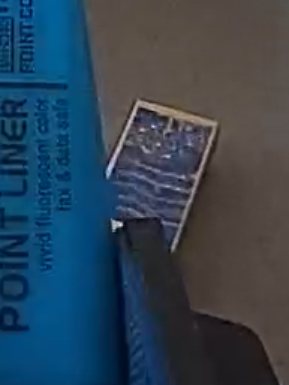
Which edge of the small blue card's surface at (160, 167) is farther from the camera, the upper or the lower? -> upper
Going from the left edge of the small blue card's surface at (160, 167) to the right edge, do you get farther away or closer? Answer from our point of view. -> farther away
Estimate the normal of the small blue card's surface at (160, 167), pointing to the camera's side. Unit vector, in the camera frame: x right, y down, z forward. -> [0.17, -0.55, -0.82]
